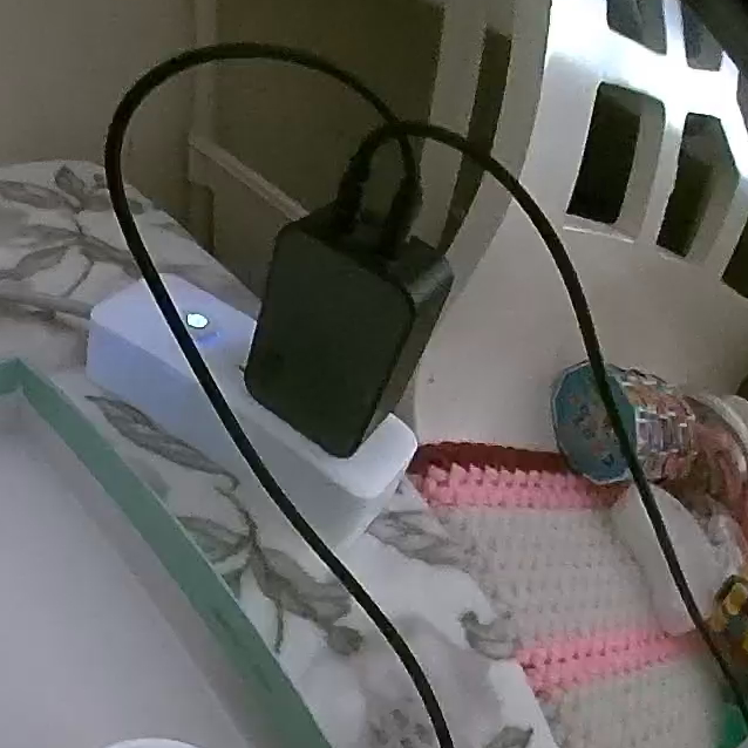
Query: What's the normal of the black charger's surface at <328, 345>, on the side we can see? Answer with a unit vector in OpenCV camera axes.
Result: x=-0.39, y=0.42, z=-0.82
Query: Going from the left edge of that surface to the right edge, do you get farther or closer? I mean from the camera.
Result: Closer
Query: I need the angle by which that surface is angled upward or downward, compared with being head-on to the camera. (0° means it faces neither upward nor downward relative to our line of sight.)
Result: Down by 27 degrees
